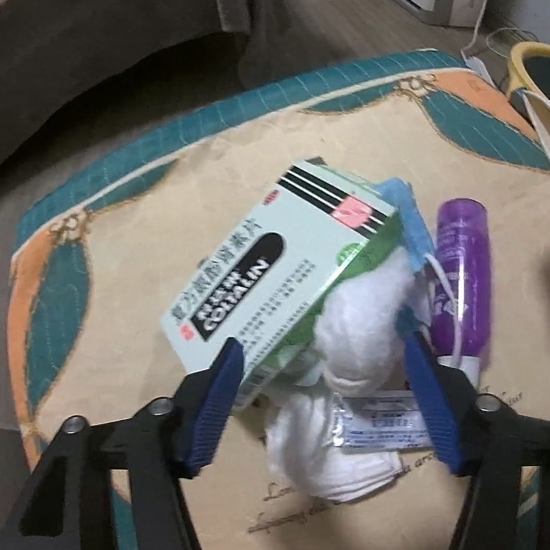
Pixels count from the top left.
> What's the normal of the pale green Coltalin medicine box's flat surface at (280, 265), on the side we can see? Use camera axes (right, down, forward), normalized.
(-0.45, -0.41, -0.79)
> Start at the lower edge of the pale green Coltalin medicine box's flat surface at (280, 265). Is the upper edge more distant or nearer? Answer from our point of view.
more distant
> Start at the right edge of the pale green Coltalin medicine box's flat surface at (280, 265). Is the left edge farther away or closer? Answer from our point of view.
farther away
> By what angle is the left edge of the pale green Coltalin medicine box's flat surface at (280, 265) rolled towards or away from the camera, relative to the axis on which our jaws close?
20 deg away
